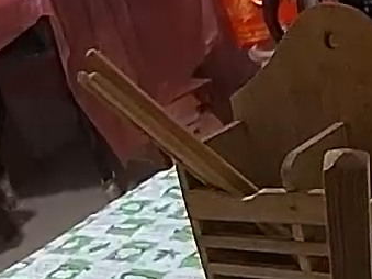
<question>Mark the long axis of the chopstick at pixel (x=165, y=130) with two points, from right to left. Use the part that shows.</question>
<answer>(x=250, y=199) and (x=81, y=61)</answer>
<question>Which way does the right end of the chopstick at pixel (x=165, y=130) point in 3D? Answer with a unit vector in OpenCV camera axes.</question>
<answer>x=0.75, y=0.61, z=0.25</answer>
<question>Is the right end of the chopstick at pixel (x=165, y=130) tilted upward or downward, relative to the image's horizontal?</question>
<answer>Downward.</answer>
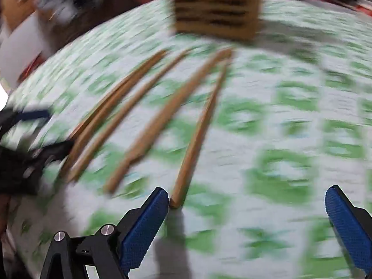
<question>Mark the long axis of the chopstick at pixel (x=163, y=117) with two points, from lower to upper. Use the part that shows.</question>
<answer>(x=107, y=194) and (x=228, y=47)</answer>
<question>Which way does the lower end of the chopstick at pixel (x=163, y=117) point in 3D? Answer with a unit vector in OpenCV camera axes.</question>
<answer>x=-0.50, y=0.73, z=-0.46</answer>
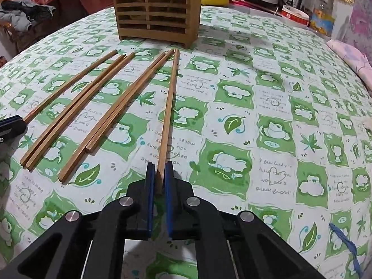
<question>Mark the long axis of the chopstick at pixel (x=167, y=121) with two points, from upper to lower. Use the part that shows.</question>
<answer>(x=177, y=49) and (x=156, y=193)</answer>
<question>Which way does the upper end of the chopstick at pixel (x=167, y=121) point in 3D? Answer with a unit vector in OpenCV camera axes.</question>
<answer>x=0.04, y=-0.82, z=0.57</answer>
